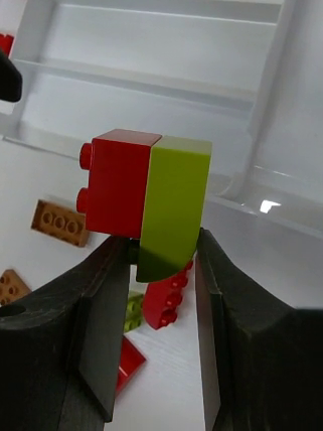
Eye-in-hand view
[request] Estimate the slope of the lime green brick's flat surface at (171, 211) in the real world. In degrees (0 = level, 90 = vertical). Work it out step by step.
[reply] Normal (right, down, forward): (-0.11, 0.31, -0.95)
Up: (-0.41, -0.04, -0.91)
Result: 26°.
